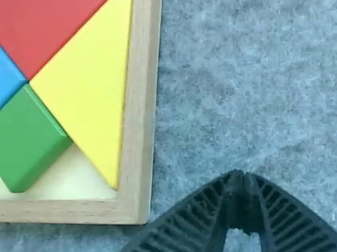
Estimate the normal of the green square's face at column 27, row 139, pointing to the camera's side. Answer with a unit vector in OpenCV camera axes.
x=-0.45, y=-0.16, z=-0.88
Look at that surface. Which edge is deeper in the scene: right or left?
The left edge.
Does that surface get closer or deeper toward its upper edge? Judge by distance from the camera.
Deeper.
